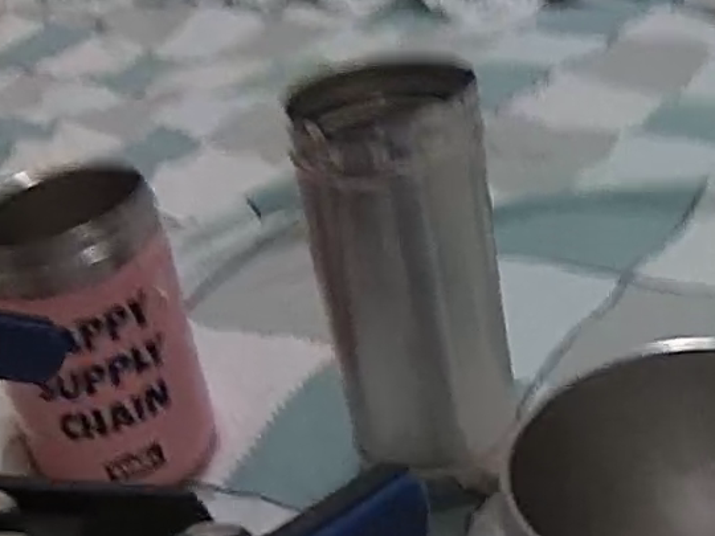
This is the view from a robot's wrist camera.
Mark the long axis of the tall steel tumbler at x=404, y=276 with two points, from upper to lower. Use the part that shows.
x=373, y=62 and x=447, y=489
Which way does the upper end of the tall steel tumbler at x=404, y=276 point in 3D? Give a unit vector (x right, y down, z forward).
x=-0.17, y=-0.87, z=-0.46
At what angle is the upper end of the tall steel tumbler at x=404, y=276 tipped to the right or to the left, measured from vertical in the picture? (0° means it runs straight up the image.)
left by 10 degrees
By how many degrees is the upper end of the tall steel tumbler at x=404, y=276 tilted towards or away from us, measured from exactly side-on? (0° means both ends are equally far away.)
towards by 30 degrees
